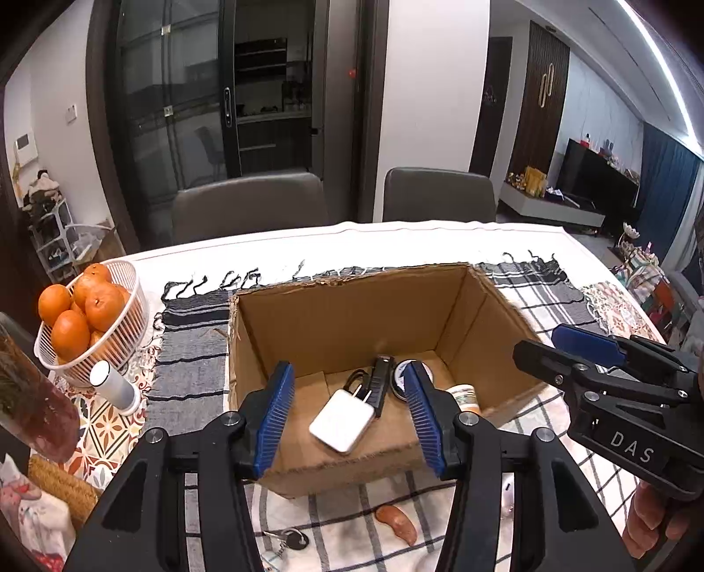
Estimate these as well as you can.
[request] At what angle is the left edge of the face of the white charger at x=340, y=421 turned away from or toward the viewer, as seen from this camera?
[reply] Away by 3°.
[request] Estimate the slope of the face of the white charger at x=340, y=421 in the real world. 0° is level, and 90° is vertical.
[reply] 13°.
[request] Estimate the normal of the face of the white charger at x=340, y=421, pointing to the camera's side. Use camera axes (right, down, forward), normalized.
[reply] x=-0.01, y=-0.59, z=-0.81
